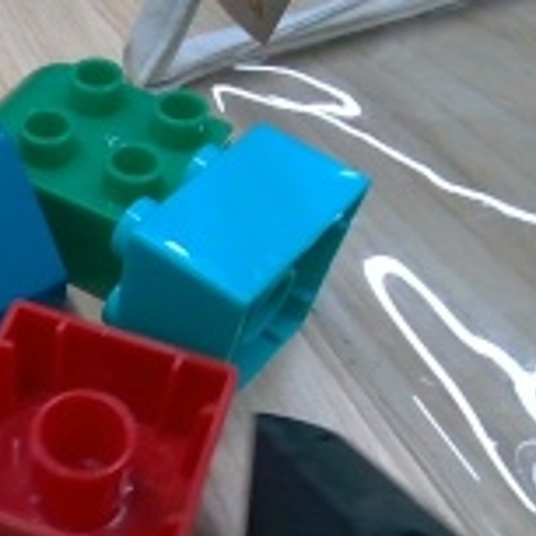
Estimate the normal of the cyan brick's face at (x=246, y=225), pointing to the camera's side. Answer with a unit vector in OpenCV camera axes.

[0.24, -0.65, -0.72]

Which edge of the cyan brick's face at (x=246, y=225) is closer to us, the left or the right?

left

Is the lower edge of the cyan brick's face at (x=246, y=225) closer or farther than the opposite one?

closer

